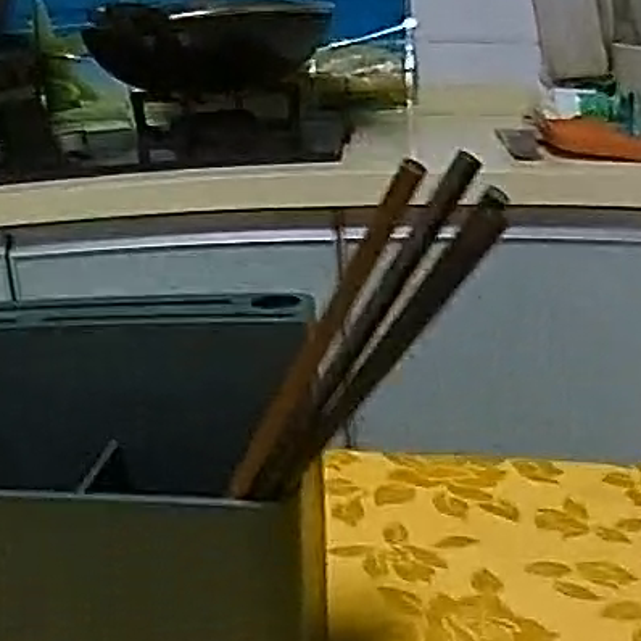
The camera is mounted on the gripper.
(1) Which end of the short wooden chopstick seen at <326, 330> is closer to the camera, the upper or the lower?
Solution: upper
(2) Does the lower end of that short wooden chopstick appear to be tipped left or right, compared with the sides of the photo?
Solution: left
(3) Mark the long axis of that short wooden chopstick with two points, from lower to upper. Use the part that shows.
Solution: <235, 499> and <415, 160>
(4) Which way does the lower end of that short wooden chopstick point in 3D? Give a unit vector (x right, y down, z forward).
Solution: [-0.38, 0.73, 0.56]
